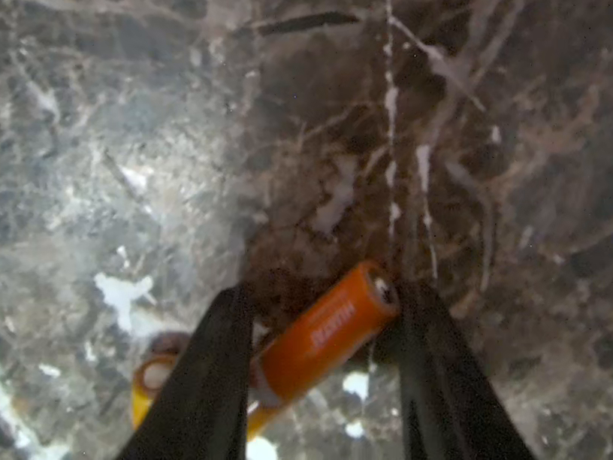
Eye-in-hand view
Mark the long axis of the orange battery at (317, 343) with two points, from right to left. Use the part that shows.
(388, 278) and (237, 414)

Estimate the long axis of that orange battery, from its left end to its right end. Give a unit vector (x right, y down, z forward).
x=0.71, y=-0.59, z=-0.39

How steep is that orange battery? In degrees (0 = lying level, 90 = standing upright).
4 degrees.

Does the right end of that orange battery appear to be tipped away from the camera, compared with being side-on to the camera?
No.

